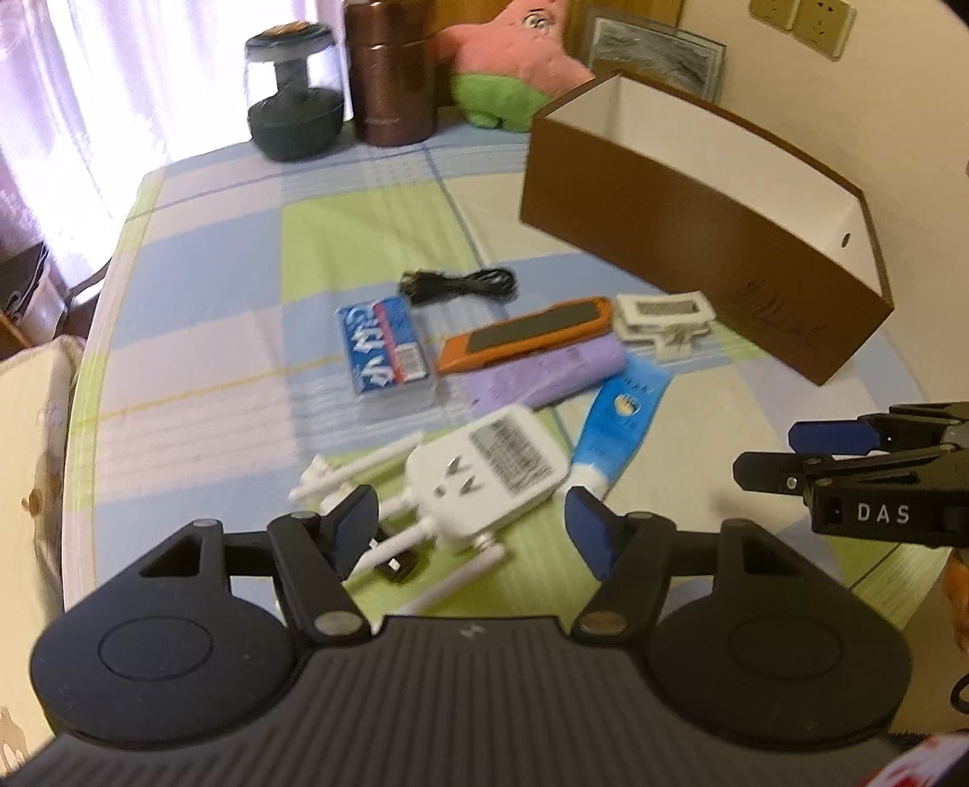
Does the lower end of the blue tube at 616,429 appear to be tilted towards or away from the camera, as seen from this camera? Towards.
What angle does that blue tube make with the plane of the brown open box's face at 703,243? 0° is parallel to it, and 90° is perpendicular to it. 77 degrees.
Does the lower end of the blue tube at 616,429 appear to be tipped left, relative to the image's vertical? Yes.
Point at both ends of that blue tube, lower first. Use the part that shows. 579,497 and 649,360
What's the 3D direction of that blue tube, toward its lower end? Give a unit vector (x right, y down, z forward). [-0.52, 0.58, -0.63]
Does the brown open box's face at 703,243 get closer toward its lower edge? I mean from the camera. No.
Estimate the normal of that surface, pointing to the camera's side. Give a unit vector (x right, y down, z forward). [-0.54, 0.72, -0.45]
